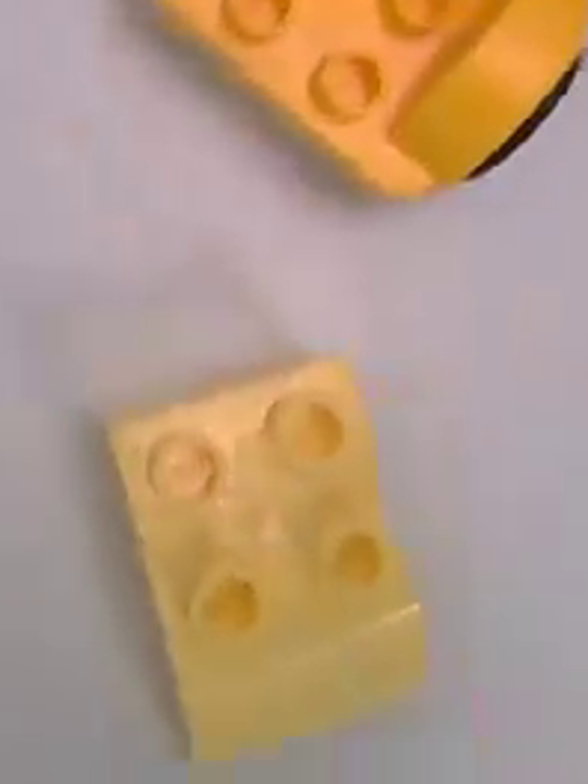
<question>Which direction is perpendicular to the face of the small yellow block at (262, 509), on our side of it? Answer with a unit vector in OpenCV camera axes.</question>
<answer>x=0.22, y=0.05, z=-0.97</answer>
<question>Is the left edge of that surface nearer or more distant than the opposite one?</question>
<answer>nearer</answer>
